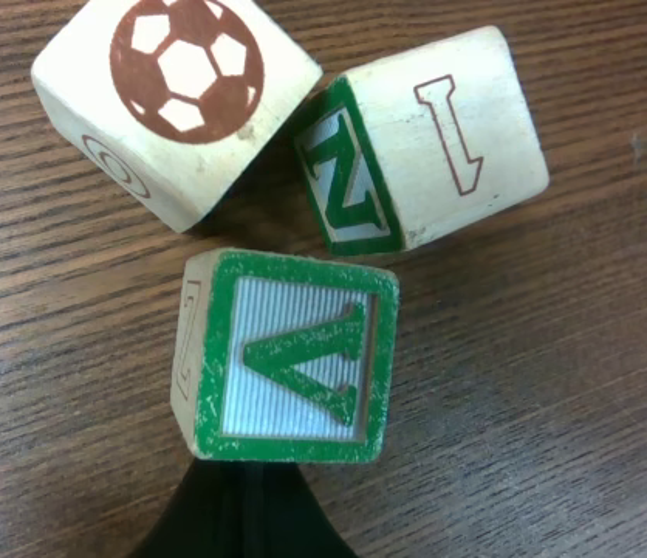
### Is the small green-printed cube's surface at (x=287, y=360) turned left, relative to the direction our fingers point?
No

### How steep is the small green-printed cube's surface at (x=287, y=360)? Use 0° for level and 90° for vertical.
1 degree

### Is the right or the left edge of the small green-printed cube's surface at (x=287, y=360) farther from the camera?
Right

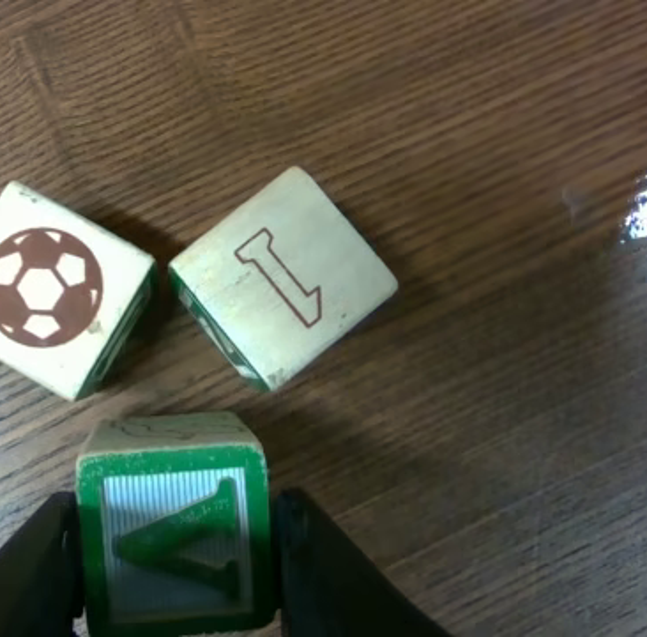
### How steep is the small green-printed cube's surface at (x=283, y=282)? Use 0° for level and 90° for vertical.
0 degrees

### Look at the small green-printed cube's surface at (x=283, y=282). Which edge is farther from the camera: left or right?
Right

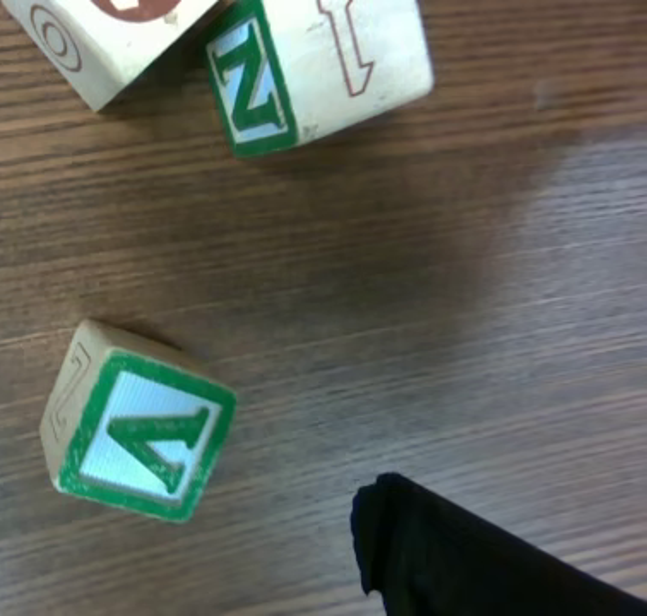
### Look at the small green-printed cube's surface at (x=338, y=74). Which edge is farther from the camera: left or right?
Right

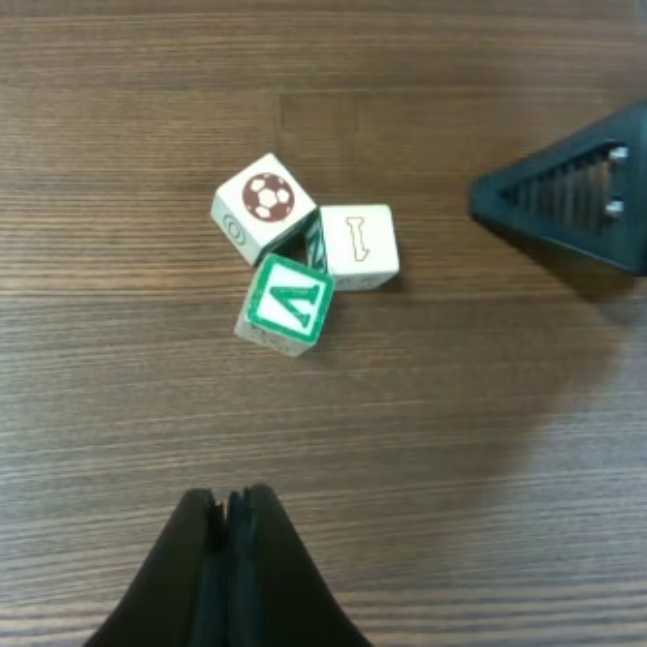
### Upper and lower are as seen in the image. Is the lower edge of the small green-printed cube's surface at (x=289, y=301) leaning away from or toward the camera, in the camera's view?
Toward

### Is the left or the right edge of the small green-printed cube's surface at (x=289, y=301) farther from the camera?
Right

